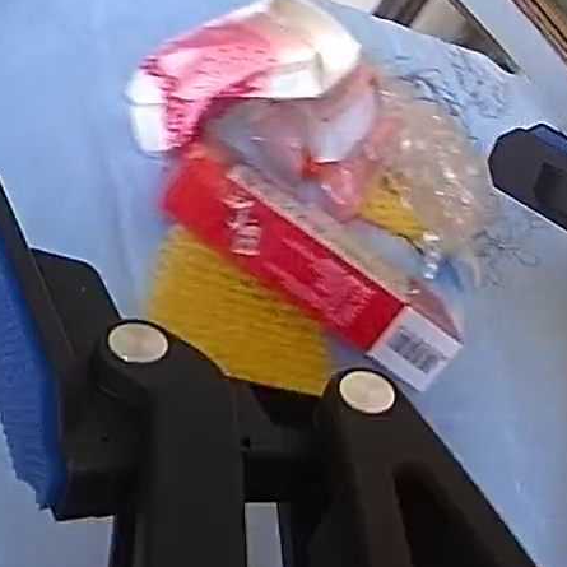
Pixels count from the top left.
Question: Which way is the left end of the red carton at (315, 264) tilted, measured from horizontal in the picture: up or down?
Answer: Up

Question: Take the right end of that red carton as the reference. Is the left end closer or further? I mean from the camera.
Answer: Closer

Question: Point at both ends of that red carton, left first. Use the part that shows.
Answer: (173, 168) and (452, 360)

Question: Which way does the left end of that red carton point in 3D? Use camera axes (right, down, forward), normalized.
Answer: x=-0.78, y=-0.52, z=-0.35

